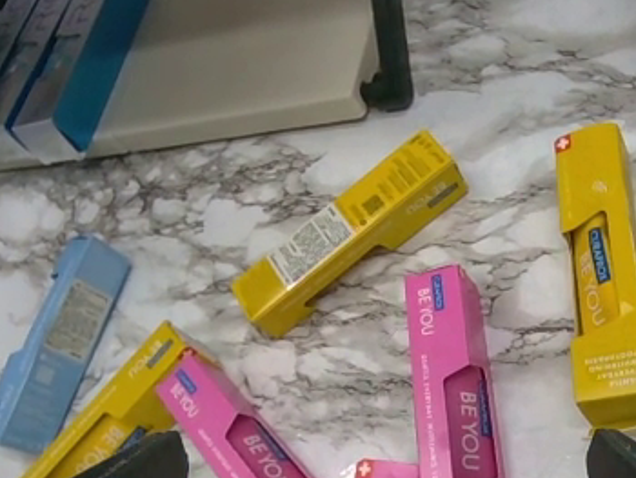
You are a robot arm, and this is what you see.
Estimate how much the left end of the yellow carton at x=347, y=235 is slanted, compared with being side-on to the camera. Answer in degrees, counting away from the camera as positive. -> 2
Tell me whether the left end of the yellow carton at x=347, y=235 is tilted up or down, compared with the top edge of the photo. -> down
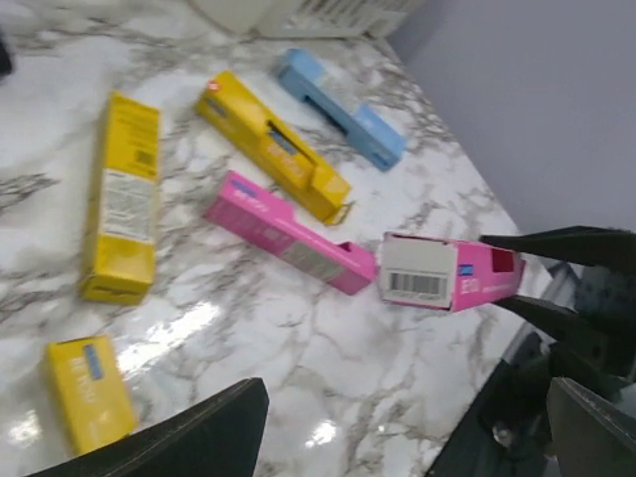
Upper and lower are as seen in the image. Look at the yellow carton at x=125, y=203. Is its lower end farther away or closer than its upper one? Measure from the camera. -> closer
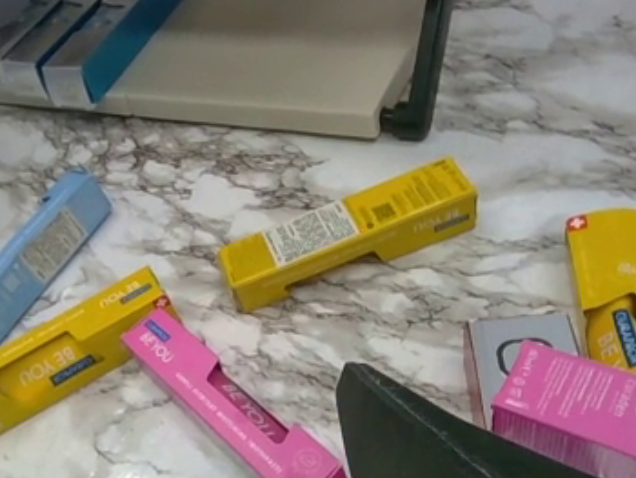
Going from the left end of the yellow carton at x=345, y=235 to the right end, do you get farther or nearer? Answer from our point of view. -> farther
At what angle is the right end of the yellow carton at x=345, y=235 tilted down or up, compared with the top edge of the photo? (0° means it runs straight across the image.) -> up by 21 degrees
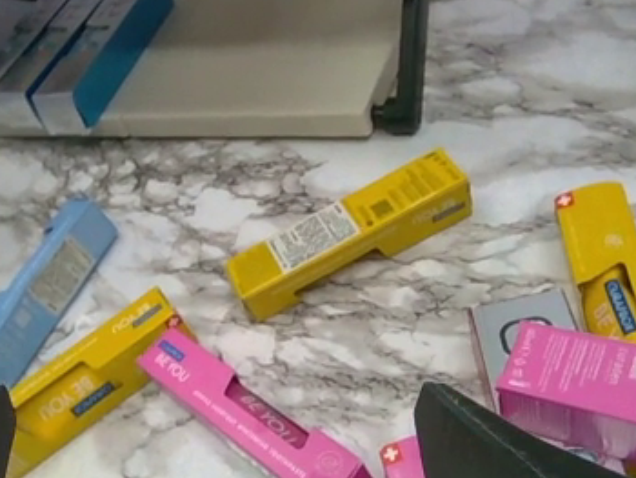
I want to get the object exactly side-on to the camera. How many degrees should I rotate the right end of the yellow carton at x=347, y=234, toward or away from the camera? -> turn it toward the camera by 7 degrees
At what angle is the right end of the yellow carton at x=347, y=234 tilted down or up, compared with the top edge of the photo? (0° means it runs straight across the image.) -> up by 27 degrees
